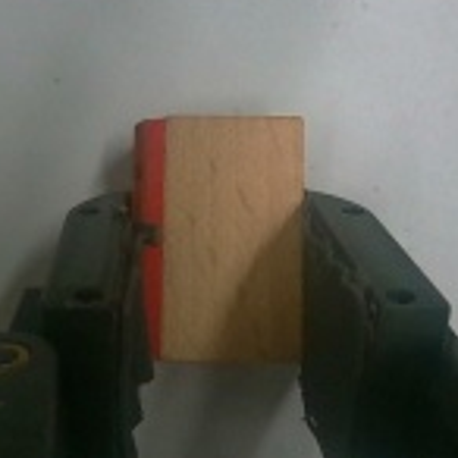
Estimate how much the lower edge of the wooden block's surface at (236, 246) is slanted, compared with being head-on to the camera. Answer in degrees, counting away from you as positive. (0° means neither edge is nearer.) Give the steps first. Normal (right, down, forward): [0.13, -0.08, -0.99]
Result: -3
